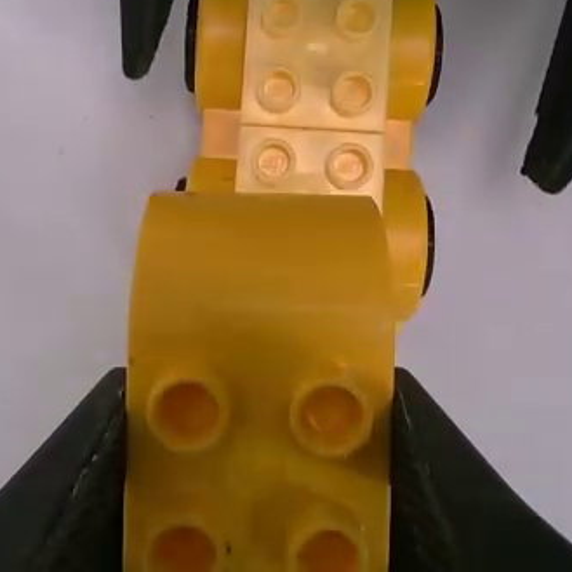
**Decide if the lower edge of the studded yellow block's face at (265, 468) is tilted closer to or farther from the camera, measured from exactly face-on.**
Farther

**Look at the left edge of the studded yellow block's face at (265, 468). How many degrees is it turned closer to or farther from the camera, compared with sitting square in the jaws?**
2° farther

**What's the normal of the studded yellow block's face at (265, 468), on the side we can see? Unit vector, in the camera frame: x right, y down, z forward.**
x=0.02, y=0.11, z=-0.99

